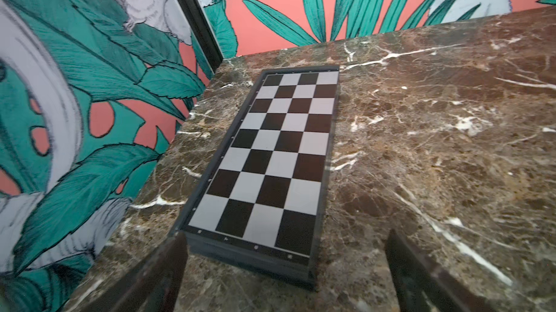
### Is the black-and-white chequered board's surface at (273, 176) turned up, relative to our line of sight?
yes

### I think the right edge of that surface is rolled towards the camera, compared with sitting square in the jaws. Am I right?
yes

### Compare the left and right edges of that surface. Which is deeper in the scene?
the left edge

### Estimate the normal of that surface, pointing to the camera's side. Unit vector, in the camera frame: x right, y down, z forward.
(-0.24, -0.60, -0.76)

